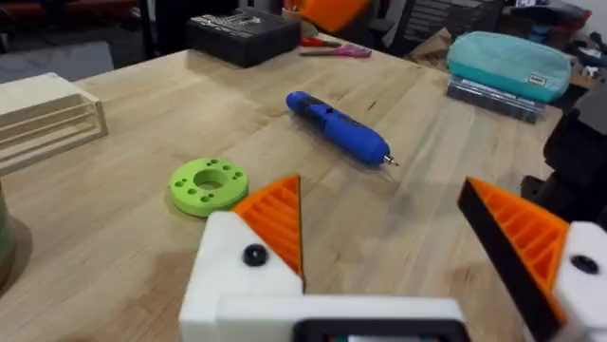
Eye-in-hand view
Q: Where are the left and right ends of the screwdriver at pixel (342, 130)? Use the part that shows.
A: (288, 93) and (396, 167)
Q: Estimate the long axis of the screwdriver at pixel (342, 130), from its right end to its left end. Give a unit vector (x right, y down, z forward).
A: x=-0.63, y=-0.54, z=0.56
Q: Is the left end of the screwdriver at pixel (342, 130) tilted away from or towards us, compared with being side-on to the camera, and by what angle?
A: away from us by 35°
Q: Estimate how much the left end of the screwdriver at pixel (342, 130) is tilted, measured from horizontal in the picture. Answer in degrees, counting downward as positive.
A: -34
